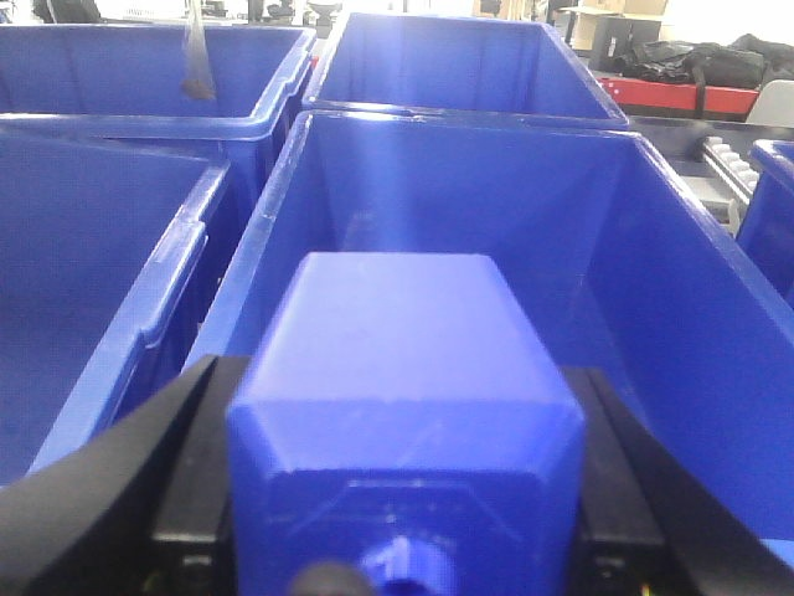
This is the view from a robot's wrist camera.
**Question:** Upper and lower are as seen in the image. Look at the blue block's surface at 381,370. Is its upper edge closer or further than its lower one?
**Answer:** Further.

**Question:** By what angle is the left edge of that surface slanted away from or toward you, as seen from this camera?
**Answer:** Away by 2°.

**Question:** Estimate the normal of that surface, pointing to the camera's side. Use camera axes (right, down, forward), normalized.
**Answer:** [-0.01, -0.91, -0.42]

